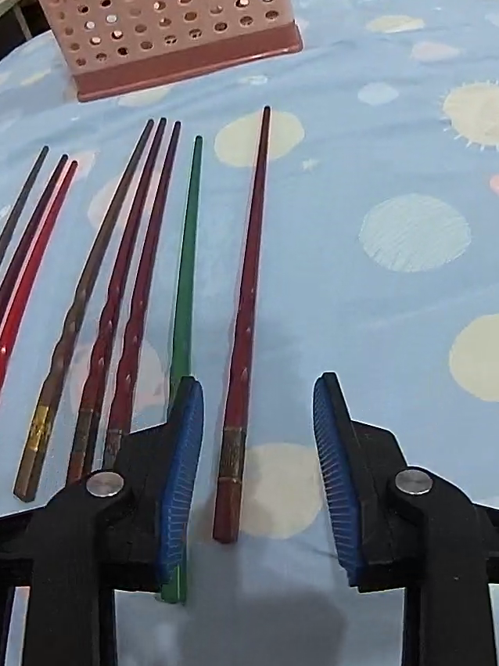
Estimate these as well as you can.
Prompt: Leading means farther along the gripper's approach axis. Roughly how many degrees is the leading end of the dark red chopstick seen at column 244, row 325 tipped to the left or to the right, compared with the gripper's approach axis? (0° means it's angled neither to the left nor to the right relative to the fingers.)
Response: 5° to the right

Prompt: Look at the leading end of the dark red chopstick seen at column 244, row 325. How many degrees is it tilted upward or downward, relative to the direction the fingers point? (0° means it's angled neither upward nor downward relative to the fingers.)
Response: 36° upward

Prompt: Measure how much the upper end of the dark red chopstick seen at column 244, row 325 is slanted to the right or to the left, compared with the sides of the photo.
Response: 6° to the right

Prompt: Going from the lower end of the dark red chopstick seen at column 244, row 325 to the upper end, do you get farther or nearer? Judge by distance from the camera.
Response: Farther

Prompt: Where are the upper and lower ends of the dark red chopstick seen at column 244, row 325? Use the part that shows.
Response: column 267, row 106 and column 223, row 542

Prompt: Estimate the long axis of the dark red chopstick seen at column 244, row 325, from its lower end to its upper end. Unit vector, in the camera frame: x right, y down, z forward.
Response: x=0.08, y=-0.85, z=0.53

